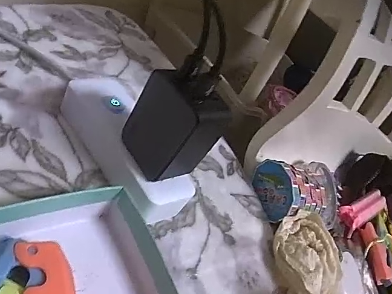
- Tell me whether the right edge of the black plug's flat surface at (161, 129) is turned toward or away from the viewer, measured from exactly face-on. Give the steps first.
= Normal (right, down, forward): [-0.62, 0.16, -0.77]
Result: Toward the viewer.
